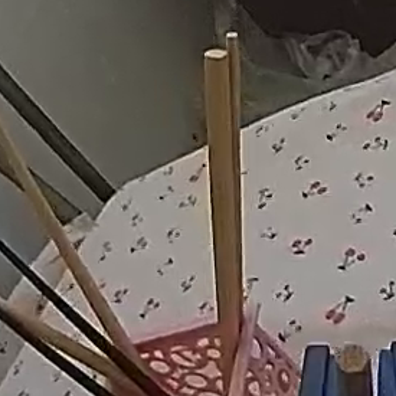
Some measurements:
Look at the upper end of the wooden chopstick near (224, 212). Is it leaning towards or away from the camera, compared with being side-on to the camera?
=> towards
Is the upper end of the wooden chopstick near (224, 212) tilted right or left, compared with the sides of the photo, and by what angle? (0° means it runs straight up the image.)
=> left by 3 degrees
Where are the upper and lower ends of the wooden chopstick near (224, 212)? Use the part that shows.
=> (218, 47) and (233, 376)
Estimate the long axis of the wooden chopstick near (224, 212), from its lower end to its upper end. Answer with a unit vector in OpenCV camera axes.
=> x=-0.05, y=-0.87, z=-0.48
